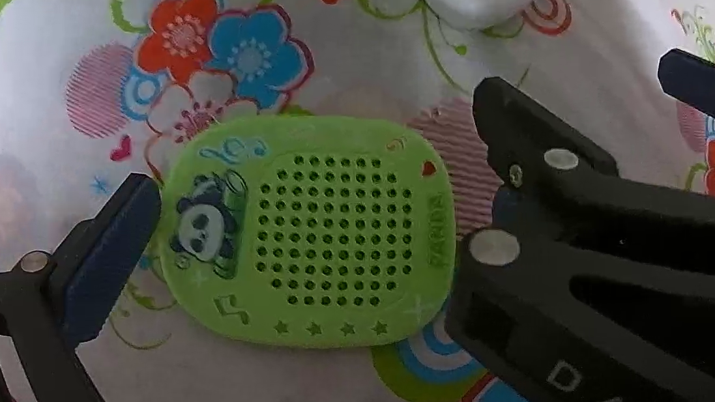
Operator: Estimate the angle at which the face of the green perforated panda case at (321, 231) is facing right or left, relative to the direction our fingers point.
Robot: Right by 2 degrees.
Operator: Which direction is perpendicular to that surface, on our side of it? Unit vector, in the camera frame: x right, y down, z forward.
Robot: (0.13, -0.12, -0.98)
